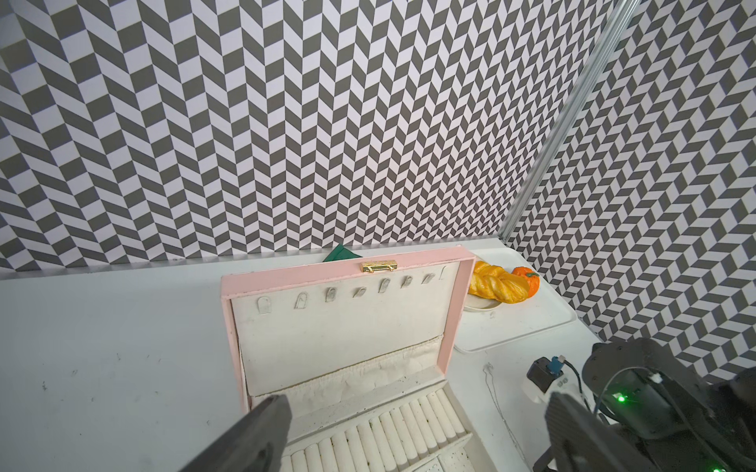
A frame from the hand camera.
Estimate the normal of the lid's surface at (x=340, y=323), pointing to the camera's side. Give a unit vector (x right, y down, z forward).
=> [0.38, 0.47, -0.80]
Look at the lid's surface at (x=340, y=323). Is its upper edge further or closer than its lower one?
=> closer
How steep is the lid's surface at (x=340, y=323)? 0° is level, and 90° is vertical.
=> 82 degrees
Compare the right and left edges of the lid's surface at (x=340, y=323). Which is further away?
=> right
